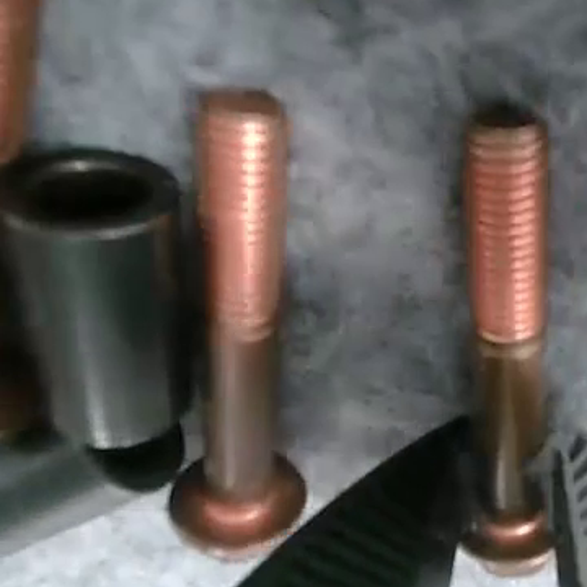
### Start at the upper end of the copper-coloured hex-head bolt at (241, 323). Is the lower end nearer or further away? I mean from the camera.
Further away

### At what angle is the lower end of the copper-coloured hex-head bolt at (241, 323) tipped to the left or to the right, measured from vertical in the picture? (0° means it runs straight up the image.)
To the left by 1°

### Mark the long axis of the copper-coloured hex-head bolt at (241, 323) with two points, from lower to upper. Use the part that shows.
(235, 558) and (245, 89)

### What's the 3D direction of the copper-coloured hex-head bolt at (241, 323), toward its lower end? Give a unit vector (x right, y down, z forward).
(-0.06, 0.82, 0.57)

